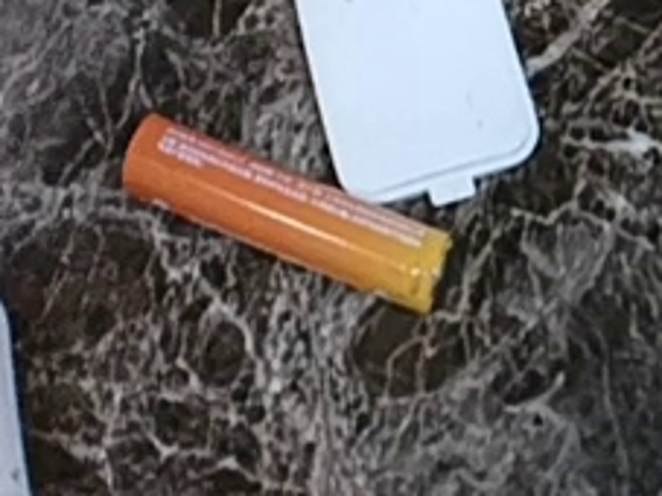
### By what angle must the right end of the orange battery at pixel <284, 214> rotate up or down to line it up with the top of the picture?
turn it 22 deg up

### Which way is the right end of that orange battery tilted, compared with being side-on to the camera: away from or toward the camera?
toward the camera

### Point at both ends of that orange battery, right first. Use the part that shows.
<441, 275> and <129, 148>

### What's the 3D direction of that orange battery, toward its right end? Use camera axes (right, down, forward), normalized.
(0.93, 0.35, -0.12)

